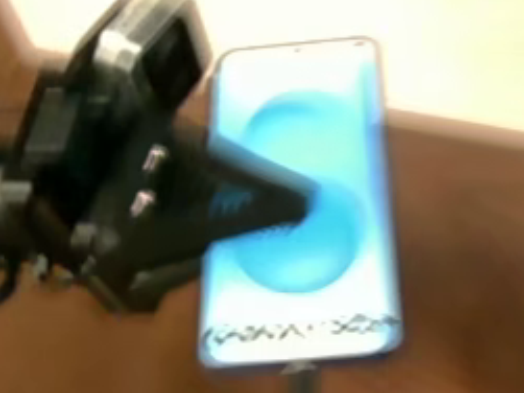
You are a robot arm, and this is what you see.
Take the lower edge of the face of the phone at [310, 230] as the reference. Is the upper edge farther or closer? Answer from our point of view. farther
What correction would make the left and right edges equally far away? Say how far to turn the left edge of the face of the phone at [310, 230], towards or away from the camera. turn it 6 degrees towards the camera
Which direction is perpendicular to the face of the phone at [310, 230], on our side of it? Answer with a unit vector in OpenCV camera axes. (-0.15, -0.57, -0.81)
